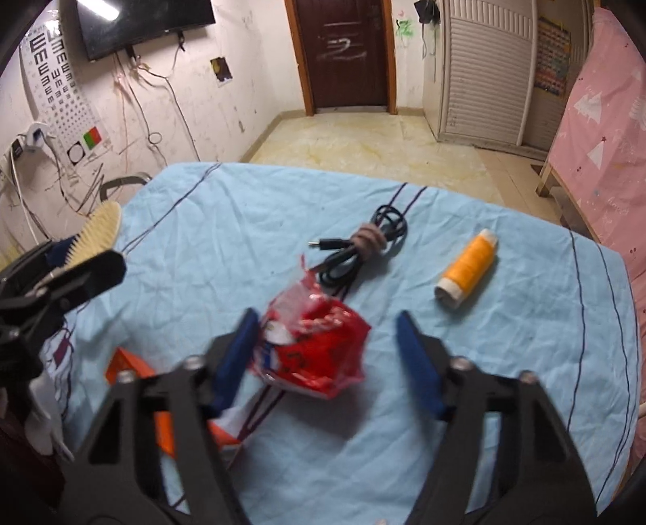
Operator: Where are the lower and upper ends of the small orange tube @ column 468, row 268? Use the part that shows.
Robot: column 442, row 303 and column 492, row 232
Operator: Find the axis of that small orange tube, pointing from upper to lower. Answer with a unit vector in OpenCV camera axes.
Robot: (-0.75, 0.61, -0.25)
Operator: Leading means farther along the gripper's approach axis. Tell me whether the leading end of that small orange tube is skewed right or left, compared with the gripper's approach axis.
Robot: Right
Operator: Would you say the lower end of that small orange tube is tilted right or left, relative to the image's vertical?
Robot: Left
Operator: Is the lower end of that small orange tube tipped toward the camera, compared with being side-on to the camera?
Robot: Yes
